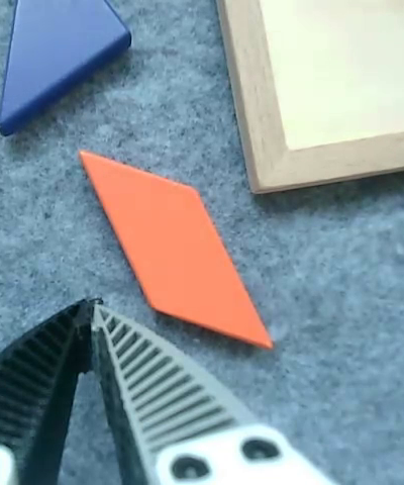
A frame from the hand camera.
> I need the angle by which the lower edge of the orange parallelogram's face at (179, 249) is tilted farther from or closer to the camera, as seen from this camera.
Closer by 2°.
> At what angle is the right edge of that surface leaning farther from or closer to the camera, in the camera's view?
Farther by 6°.
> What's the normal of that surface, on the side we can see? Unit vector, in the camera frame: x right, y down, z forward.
(0.15, -0.05, -0.99)
